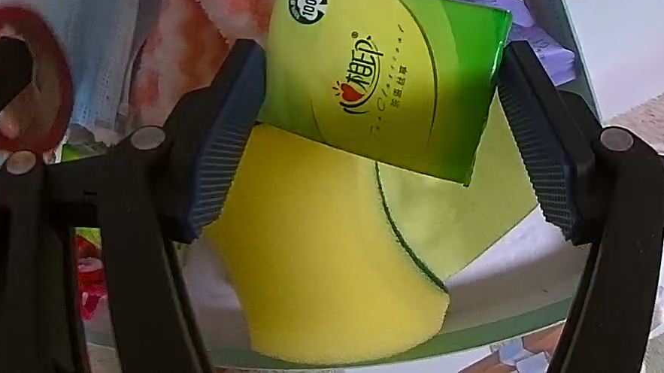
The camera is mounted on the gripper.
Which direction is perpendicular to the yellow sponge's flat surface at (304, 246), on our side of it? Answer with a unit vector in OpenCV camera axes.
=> (-0.14, 0.29, -0.95)
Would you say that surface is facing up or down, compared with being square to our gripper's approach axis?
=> up
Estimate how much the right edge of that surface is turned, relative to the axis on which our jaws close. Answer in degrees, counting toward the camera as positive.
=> 3
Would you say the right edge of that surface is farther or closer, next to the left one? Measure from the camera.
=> closer
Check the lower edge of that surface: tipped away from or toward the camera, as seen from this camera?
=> away
